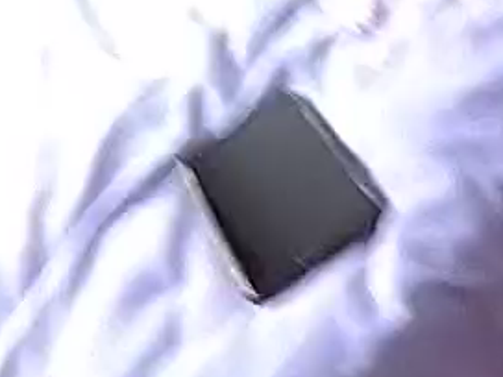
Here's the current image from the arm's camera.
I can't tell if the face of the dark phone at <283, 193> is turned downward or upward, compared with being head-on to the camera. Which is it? upward
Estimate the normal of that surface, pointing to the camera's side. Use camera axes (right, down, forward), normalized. (-0.48, -0.69, -0.54)
